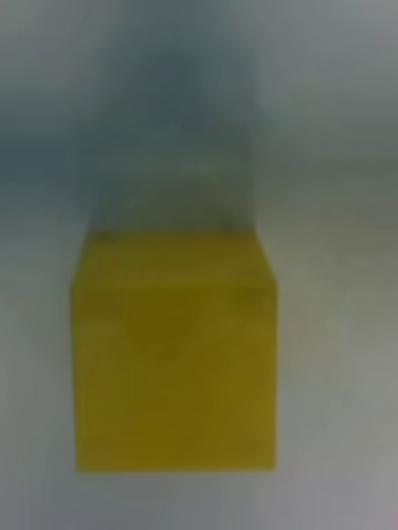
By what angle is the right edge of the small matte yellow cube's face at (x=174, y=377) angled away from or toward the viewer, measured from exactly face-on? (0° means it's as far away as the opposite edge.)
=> 2 degrees toward the viewer
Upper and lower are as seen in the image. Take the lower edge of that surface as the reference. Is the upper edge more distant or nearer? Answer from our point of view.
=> nearer
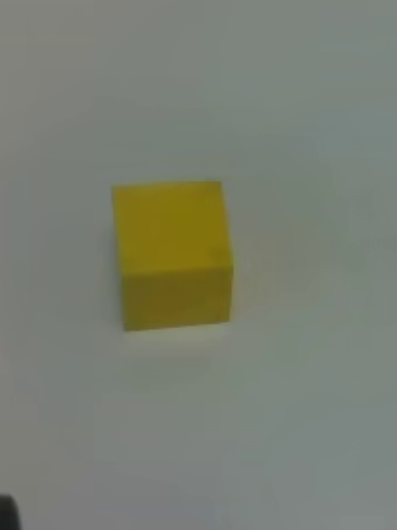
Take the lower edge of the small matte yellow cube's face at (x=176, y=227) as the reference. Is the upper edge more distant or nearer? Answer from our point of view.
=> more distant
